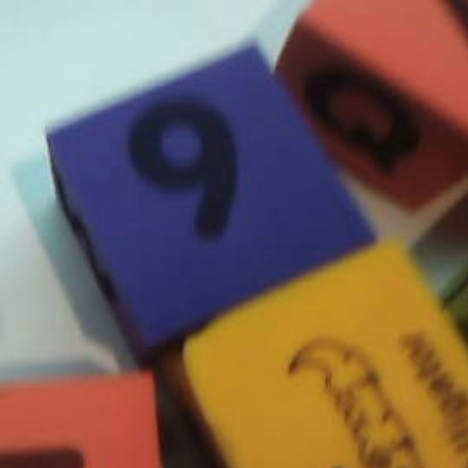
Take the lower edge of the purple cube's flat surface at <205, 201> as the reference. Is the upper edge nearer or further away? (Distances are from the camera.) further away
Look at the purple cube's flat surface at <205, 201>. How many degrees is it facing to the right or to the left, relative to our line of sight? to the right by 7 deg
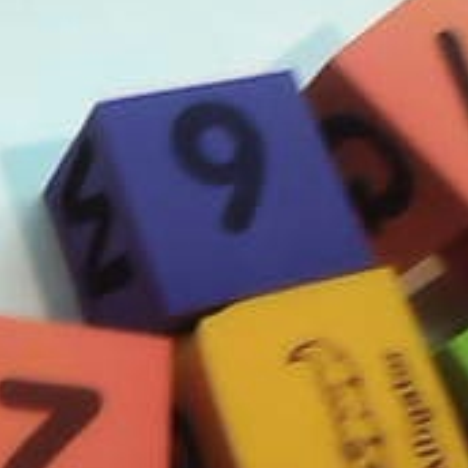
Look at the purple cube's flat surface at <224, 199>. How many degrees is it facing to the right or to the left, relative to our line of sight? to the right by 22 deg
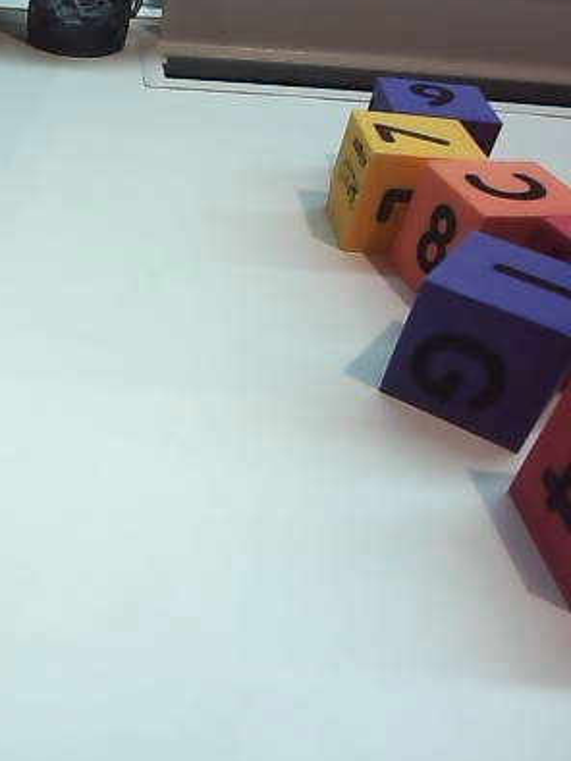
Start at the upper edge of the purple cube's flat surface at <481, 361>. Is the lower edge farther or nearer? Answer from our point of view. farther
